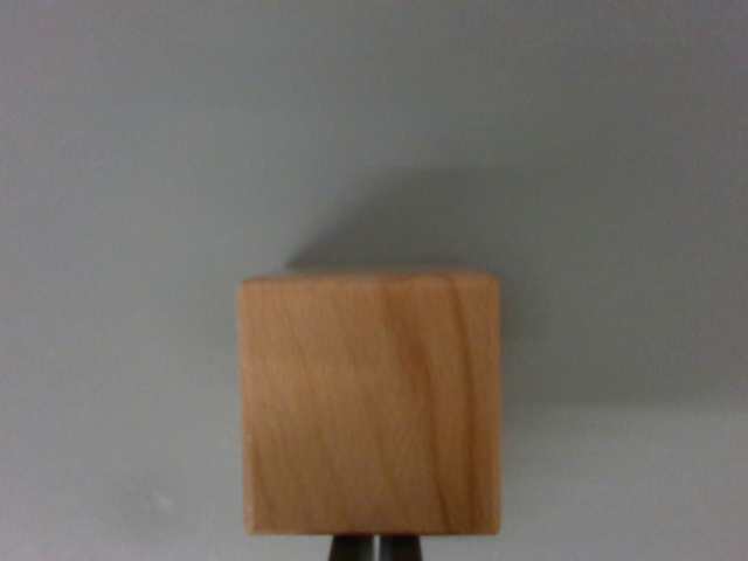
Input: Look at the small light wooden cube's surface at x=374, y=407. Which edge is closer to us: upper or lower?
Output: the upper edge
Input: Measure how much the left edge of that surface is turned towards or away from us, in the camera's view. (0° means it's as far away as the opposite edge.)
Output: away from us by 2 deg
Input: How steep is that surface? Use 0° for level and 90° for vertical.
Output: 1 deg
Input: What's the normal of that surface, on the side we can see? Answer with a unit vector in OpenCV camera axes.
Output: x=-0.03, y=0.08, z=-1.00
